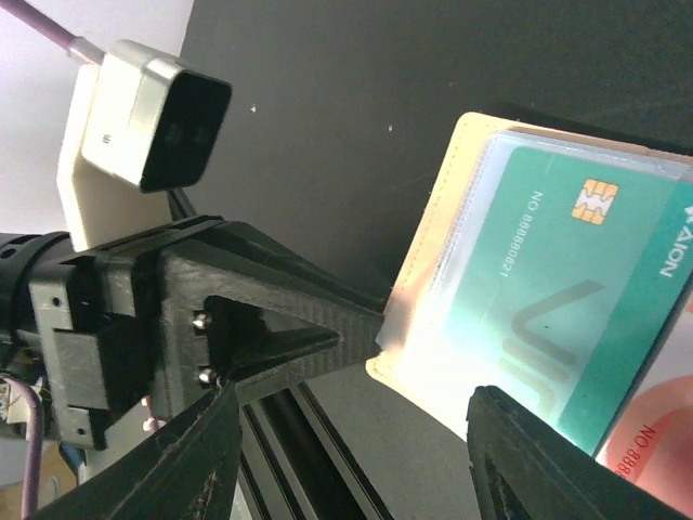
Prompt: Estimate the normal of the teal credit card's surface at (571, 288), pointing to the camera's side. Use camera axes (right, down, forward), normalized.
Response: (-0.70, -0.06, -0.71)

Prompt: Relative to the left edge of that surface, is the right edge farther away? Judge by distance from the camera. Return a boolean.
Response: False

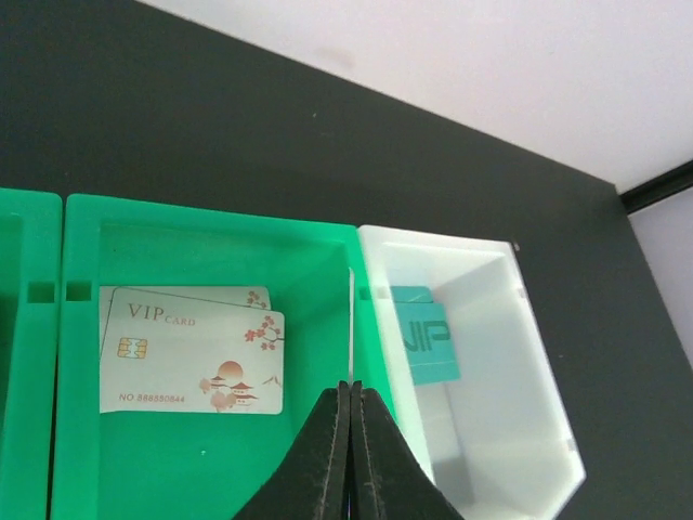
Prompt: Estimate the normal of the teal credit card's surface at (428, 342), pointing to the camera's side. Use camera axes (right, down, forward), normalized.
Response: (0.53, -0.37, -0.76)

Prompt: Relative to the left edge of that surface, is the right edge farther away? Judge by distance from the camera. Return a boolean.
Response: True

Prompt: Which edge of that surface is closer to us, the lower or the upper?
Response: Lower.

